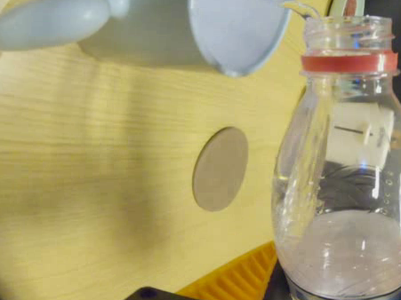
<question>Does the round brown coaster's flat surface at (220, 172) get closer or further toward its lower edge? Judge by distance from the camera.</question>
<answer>Further</answer>
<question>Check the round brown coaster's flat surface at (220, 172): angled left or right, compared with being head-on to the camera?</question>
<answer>Right</answer>
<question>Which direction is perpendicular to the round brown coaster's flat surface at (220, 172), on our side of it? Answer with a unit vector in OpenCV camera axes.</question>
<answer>(0.77, 0.16, -0.62)</answer>
